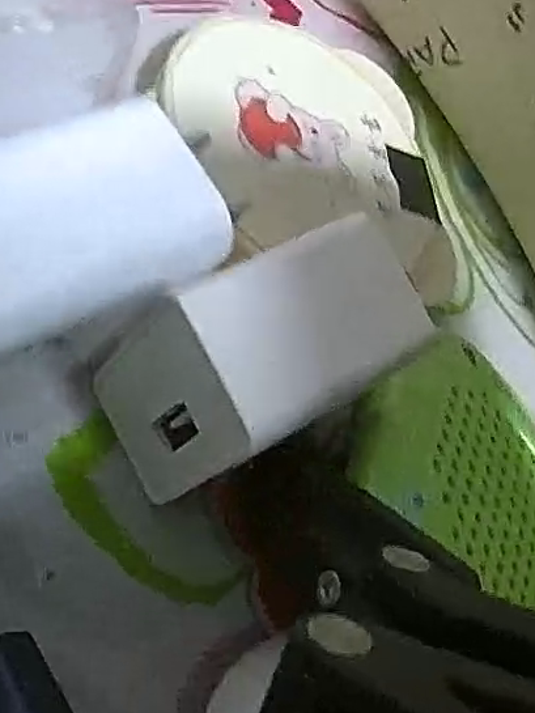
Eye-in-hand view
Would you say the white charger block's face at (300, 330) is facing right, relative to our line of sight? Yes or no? yes
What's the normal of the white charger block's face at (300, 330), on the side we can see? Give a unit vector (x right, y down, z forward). (0.54, -0.29, -0.79)
